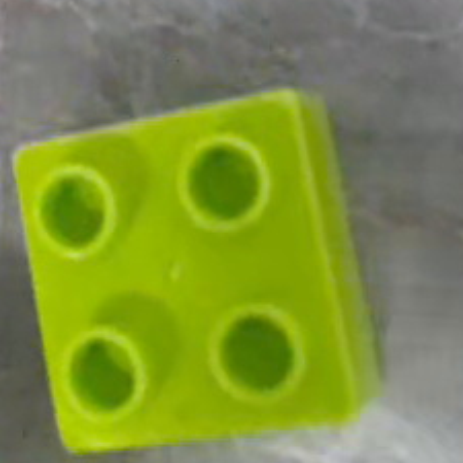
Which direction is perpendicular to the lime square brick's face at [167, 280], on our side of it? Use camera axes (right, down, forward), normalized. x=-0.21, y=0.06, z=-0.98
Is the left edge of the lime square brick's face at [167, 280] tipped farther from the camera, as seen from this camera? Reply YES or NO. YES
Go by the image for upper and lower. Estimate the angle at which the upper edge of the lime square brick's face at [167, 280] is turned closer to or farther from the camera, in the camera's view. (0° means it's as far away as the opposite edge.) Closer by 5°
